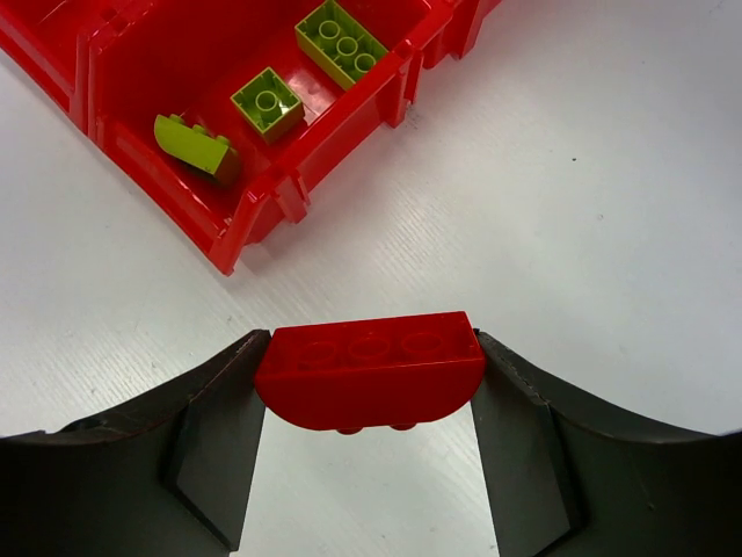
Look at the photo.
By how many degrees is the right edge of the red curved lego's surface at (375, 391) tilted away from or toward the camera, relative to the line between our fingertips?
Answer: 0°
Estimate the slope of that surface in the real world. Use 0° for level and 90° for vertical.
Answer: 36°
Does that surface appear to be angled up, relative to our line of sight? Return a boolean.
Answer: False
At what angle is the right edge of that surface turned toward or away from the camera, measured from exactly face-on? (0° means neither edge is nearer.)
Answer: 1° away from the camera
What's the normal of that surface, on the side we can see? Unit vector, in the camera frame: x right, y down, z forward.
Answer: [0.00, 0.46, -0.89]
